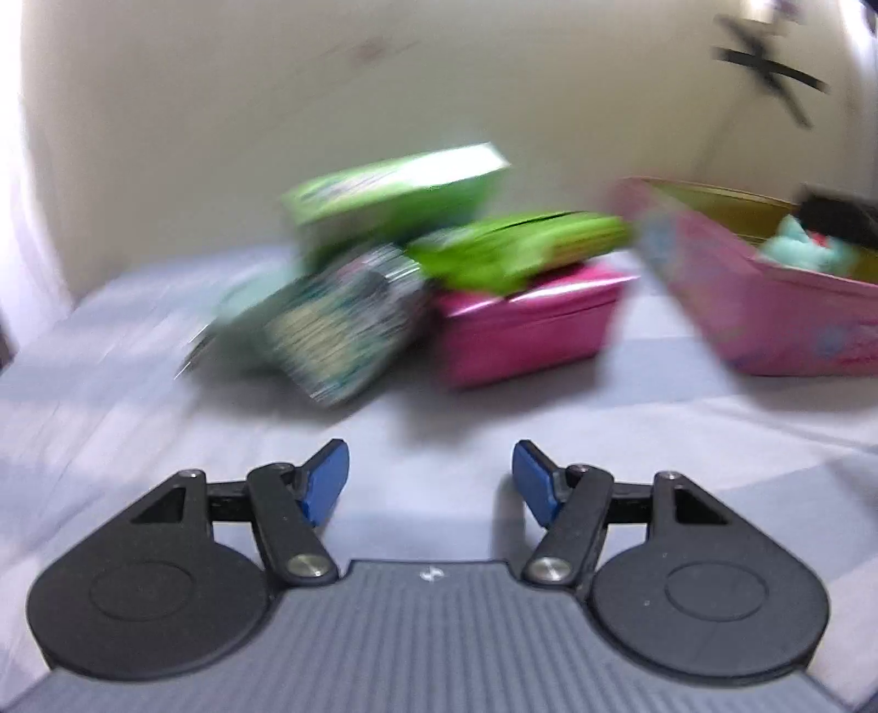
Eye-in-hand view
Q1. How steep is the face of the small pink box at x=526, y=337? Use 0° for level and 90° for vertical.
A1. 84 deg

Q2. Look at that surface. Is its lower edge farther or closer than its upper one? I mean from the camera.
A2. farther

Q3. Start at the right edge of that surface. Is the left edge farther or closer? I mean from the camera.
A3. closer

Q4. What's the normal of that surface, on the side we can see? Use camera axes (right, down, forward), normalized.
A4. [0.29, 0.63, -0.72]

